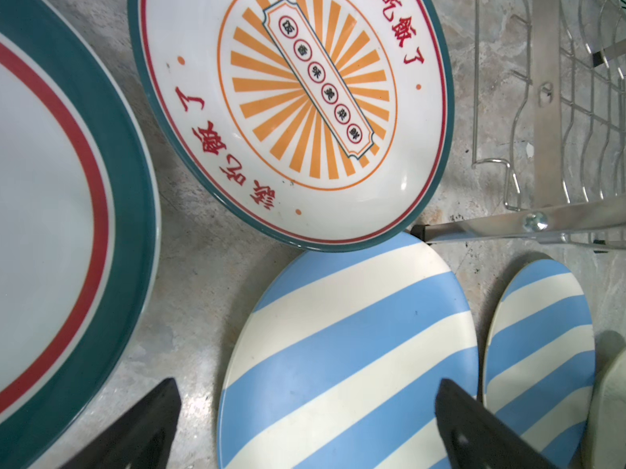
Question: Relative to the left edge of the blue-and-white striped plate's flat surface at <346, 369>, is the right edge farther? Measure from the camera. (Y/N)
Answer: Y

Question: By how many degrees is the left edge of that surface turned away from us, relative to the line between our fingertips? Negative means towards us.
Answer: -25

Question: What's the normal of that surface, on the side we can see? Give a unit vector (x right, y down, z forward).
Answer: x=0.44, y=-0.03, z=-0.90

